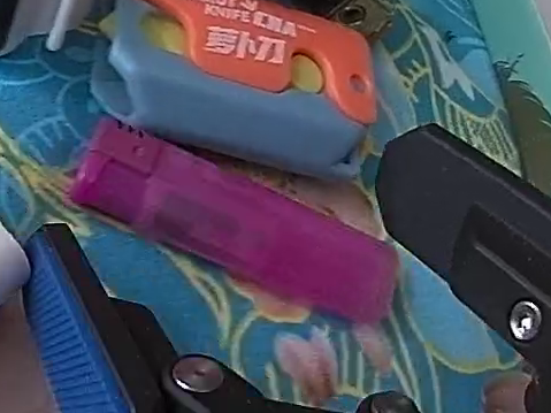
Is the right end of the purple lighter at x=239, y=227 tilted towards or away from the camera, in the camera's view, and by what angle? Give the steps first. Ends: right x=394, y=299; left x=81, y=153
Axis, left to right (right, down, forward): (0.85, 0.40, 0.34)
Result: away from the camera by 19°
